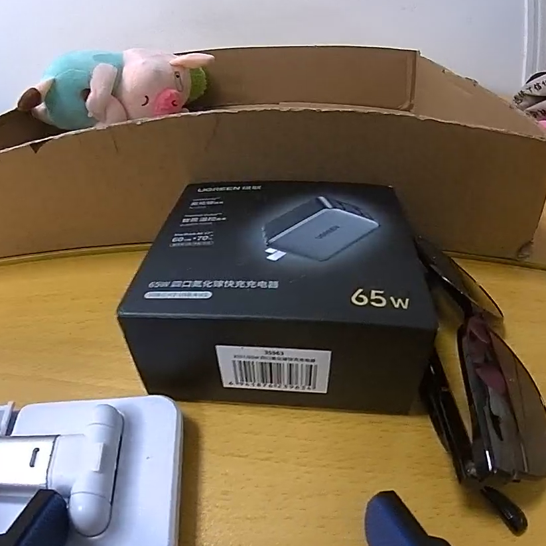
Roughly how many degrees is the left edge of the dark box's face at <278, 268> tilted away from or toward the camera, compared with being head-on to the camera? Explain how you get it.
Normal (right, down, forward): x=-0.04, y=-0.80, z=-0.60
Result: 3 deg away from the camera.

